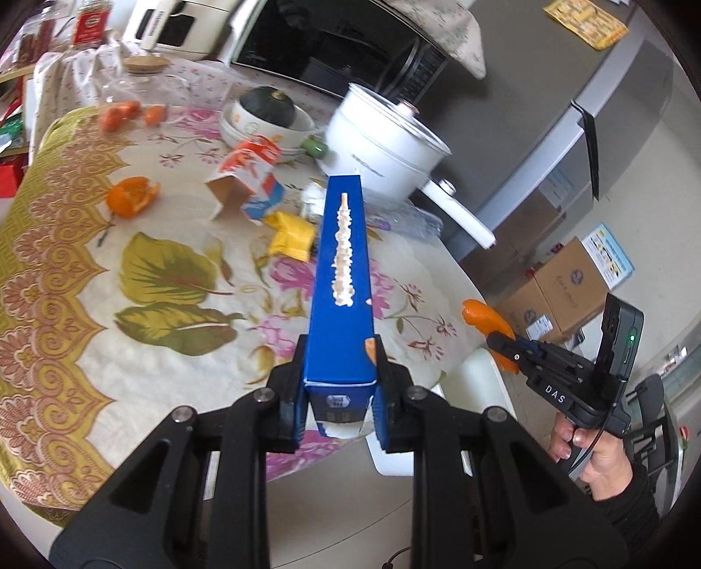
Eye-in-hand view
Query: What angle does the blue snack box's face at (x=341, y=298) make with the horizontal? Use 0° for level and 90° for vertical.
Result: 30 degrees
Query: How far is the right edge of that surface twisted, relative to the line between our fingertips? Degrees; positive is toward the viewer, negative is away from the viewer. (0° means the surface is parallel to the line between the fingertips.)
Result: 2
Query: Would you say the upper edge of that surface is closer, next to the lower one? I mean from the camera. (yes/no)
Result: no
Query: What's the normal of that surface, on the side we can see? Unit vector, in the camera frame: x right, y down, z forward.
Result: x=0.01, y=-0.65, z=-0.76
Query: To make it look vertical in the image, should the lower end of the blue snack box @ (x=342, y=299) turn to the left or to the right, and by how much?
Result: turn it 1 degree to the right
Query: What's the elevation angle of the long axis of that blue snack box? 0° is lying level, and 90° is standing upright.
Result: 1 degree
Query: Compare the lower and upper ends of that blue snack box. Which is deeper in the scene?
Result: the upper end
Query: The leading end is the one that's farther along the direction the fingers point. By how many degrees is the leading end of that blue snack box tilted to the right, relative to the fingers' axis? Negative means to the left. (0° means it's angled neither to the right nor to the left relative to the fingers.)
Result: 2
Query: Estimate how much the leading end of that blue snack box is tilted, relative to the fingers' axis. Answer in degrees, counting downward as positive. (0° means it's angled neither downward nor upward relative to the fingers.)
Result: -33
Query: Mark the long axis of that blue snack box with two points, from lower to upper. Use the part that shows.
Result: (x=340, y=423) and (x=343, y=175)
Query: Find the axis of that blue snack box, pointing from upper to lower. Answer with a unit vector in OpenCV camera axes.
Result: x=0.01, y=0.77, z=-0.64
